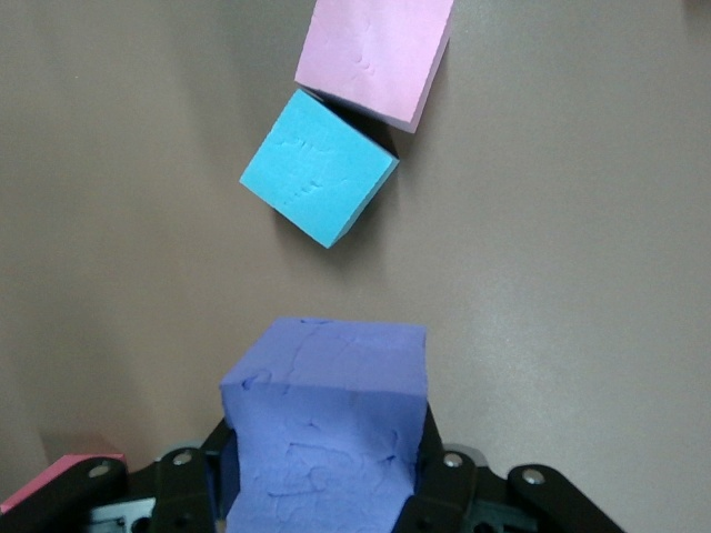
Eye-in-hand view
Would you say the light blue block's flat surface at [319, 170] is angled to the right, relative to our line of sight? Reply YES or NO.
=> NO
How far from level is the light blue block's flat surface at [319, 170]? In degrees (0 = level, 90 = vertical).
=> 1 deg.
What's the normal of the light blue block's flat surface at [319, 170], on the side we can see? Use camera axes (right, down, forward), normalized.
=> (-0.16, 0.20, -0.97)
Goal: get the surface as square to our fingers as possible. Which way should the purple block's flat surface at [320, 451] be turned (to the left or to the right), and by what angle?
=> Turn it 7 deg right.
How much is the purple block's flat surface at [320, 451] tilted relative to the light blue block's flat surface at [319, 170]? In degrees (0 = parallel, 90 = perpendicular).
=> 2 deg.
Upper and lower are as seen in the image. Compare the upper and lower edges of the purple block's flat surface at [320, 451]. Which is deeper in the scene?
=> Lower.
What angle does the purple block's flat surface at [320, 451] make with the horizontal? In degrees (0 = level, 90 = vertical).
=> 3 deg.
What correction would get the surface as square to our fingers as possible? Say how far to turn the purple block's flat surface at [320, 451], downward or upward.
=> Turn it 6 deg up.
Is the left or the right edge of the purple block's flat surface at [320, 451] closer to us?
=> Right.
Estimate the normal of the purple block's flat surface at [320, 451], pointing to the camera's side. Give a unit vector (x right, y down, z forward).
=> (-0.13, 0.18, -0.98)
